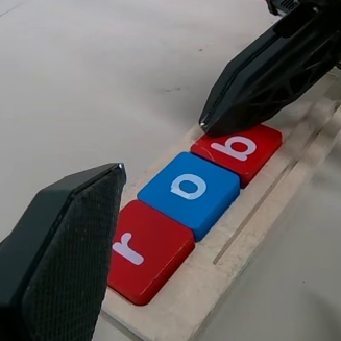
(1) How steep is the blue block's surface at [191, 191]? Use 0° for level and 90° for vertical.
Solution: 3°
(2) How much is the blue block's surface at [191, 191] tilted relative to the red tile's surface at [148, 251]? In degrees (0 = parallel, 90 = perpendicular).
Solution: 1°
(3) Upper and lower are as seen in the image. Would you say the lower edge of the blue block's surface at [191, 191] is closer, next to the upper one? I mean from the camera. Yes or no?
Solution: yes
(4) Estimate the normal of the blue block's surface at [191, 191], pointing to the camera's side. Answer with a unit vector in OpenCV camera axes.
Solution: (-0.13, -0.67, -0.73)
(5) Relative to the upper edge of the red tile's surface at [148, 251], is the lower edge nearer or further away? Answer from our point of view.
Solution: nearer
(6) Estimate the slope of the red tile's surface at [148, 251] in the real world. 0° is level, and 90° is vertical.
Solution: 2°
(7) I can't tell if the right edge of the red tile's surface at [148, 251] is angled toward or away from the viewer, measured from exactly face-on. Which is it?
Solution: toward
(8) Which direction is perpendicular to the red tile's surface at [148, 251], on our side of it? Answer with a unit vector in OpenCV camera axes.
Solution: (-0.14, -0.68, -0.72)
